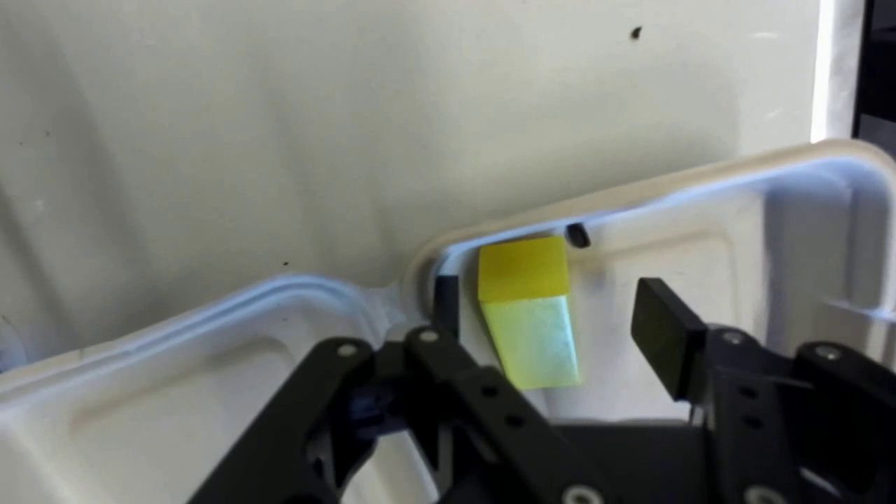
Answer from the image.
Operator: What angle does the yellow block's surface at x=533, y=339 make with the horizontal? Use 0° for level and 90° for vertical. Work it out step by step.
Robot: Normal (right, down, forward): (-0.21, 0.53, -0.82)
Up: (-0.09, 0.38, -0.92)
Result: 12°
